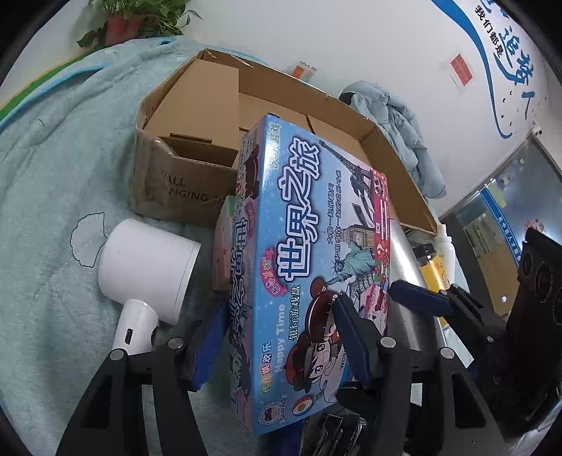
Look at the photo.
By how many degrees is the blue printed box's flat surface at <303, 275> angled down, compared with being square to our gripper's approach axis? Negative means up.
-22

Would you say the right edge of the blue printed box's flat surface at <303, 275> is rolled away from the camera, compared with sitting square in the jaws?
yes

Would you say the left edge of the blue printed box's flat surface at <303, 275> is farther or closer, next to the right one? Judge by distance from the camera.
closer

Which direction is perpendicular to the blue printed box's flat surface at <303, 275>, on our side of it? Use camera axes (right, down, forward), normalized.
x=0.55, y=-0.15, z=-0.82

